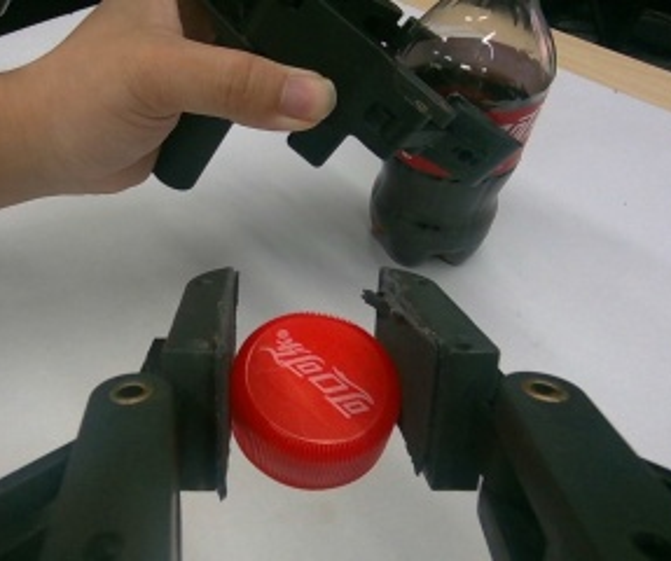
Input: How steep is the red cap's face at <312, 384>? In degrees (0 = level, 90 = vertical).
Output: 8 degrees
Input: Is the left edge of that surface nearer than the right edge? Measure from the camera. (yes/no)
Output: yes
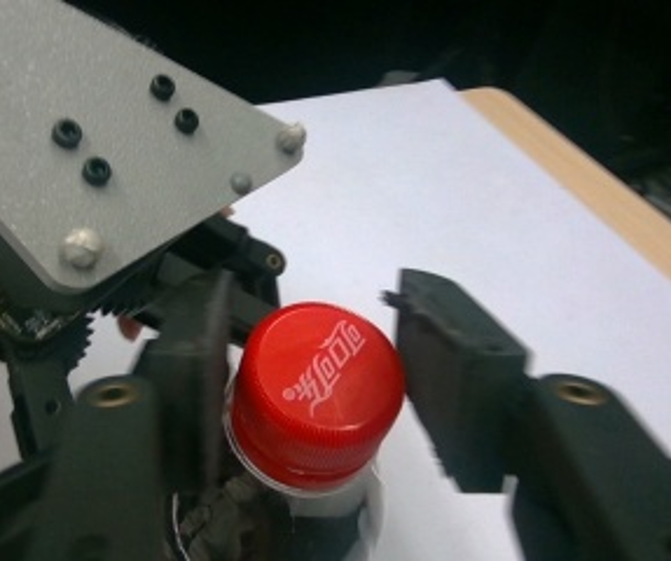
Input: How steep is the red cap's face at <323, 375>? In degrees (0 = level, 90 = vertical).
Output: 9 degrees
